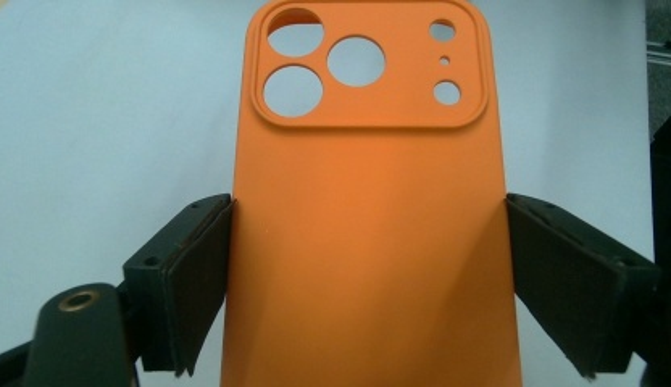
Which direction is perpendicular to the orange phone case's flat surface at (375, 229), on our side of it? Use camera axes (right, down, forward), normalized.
(-0.01, -0.20, -0.98)
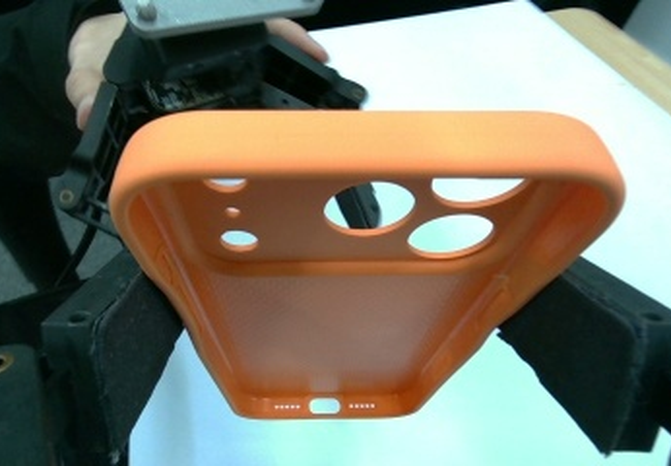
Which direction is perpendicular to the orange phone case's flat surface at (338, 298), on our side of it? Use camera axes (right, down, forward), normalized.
(0.05, 0.79, -0.62)
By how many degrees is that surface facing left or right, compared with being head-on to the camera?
right by 5 degrees
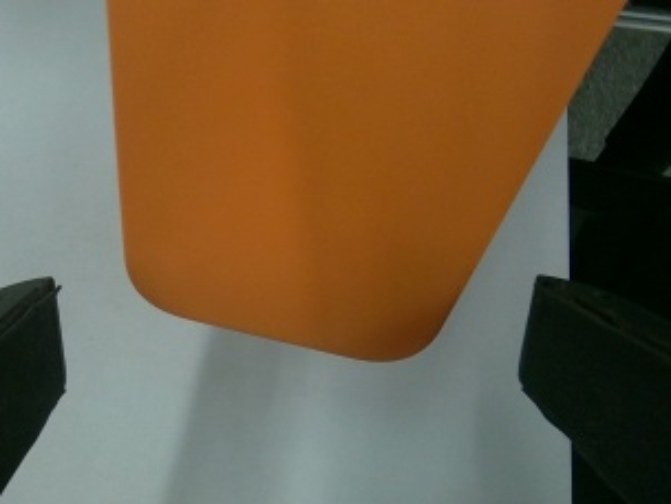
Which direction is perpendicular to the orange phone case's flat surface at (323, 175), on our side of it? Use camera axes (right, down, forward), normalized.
(-0.07, 0.59, -0.80)
